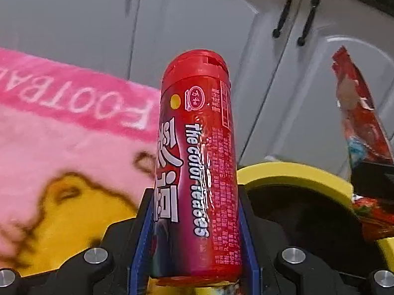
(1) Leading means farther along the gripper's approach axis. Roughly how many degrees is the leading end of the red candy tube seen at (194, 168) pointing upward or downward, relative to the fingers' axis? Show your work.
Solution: Ends: upper (195, 50); lower (192, 286)
Axis, lower to upper (right, down, forward): x=0.01, y=-0.87, z=0.50
Fingers: x=-0.03, y=-0.33, z=0.94
Result: 41 deg upward
